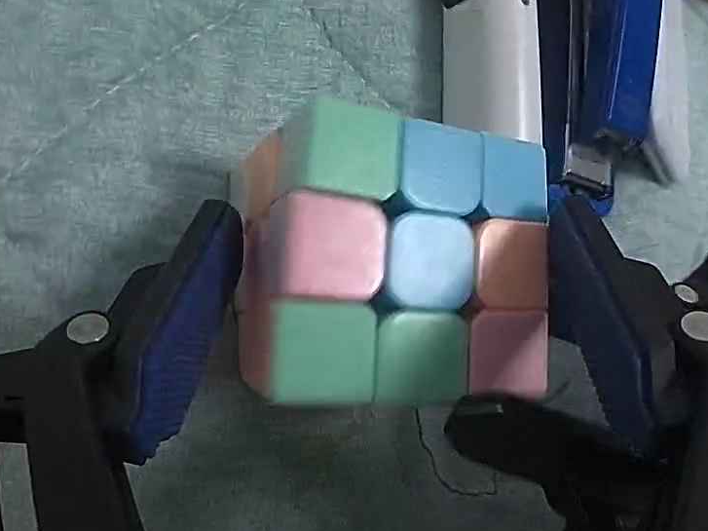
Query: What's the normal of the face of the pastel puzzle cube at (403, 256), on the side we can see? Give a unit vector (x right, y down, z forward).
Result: x=0.33, y=-0.03, z=-0.94
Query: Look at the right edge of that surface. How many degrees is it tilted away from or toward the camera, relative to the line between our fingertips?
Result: 22 deg away from the camera
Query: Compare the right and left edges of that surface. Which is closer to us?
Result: the left edge
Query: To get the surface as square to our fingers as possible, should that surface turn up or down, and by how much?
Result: turn it 38 deg down
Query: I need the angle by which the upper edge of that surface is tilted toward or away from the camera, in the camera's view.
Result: 3 deg away from the camera
